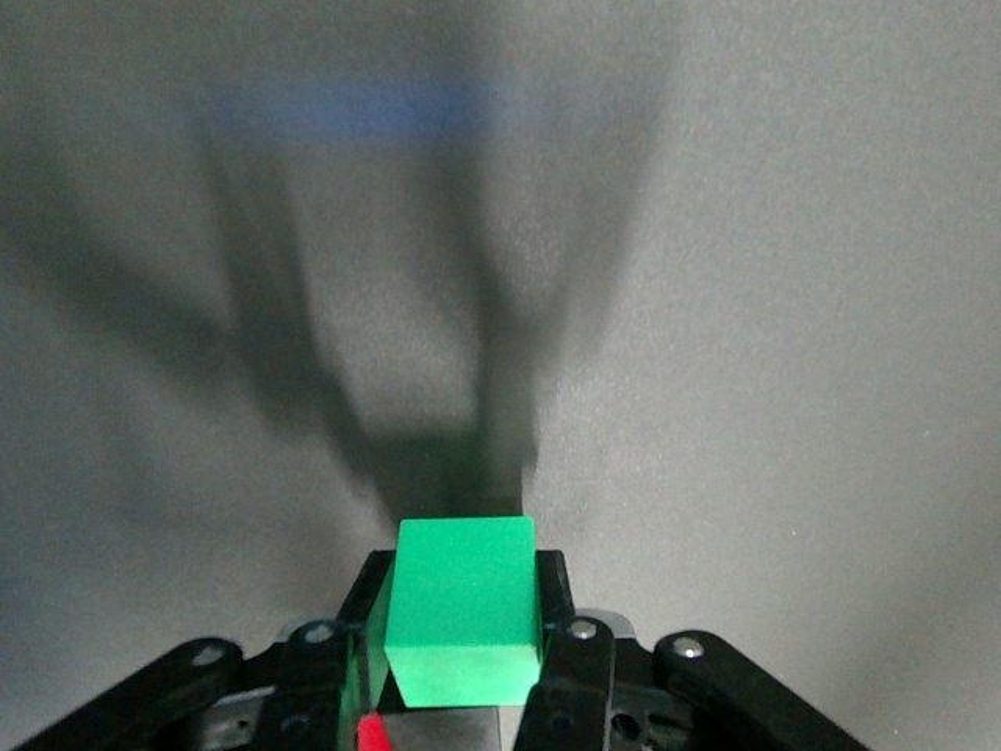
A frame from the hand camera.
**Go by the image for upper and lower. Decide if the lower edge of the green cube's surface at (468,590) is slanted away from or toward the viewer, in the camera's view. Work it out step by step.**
Normal (right, down, forward): x=-0.01, y=-0.80, z=-0.61
Result: Toward the viewer

